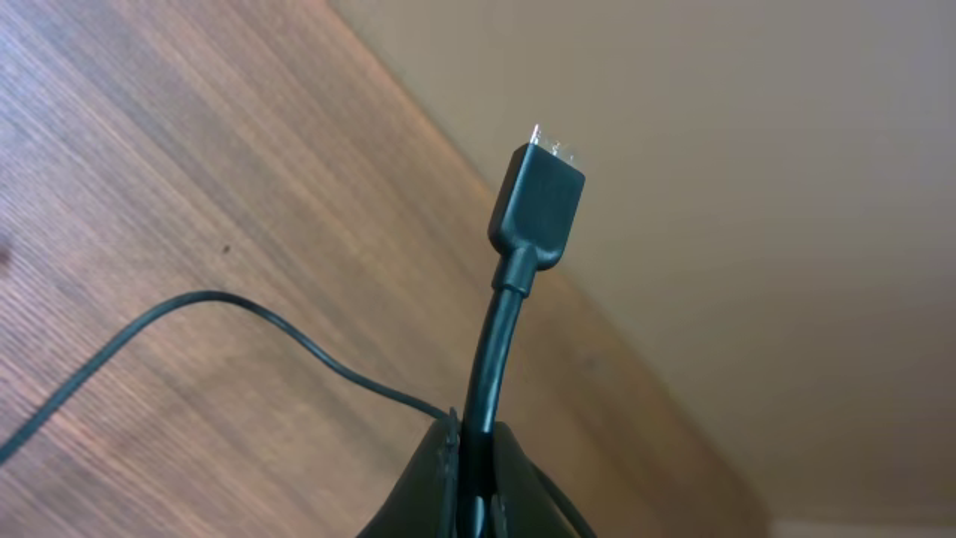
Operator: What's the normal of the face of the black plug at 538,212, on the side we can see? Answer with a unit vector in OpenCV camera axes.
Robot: [0.24, -0.09, -0.97]
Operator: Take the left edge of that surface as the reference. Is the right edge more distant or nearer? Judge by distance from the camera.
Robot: more distant
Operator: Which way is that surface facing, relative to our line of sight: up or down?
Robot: up
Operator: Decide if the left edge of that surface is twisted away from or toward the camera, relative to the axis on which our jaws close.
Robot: toward the camera
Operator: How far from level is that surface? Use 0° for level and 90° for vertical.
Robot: 30 degrees
